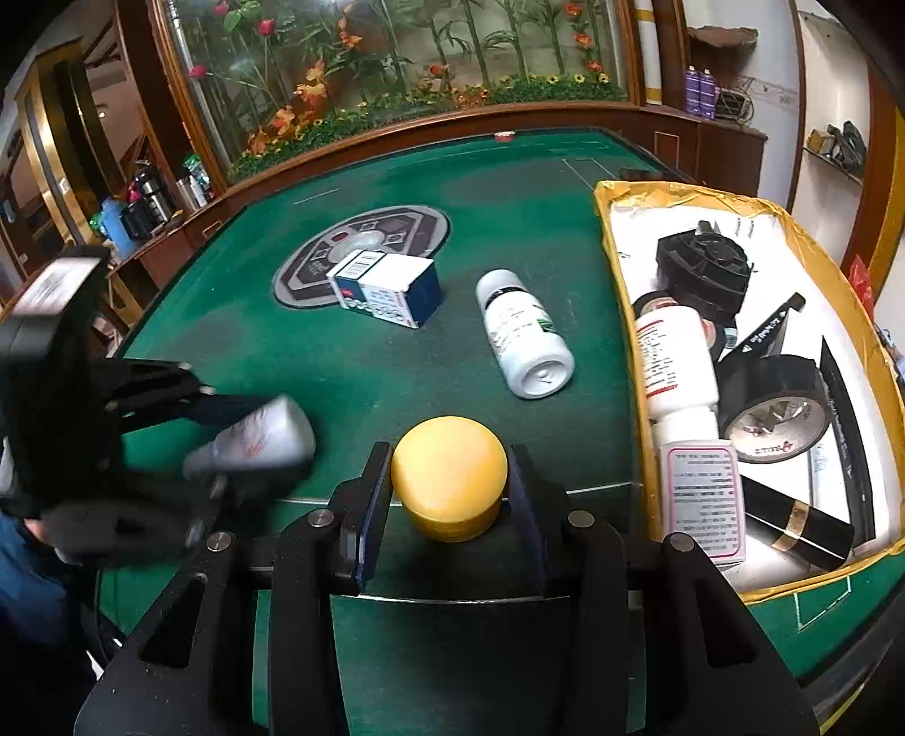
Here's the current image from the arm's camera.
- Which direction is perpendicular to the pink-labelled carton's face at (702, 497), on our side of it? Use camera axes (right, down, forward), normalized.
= (-0.20, -0.64, -0.74)
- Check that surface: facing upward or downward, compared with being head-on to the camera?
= up
